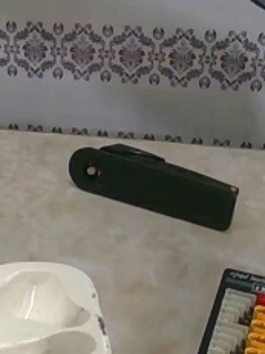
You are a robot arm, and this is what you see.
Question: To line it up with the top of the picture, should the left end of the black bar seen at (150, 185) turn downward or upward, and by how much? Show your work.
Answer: Ends: left (70, 158); right (234, 212)
Result: turn it down by 18°

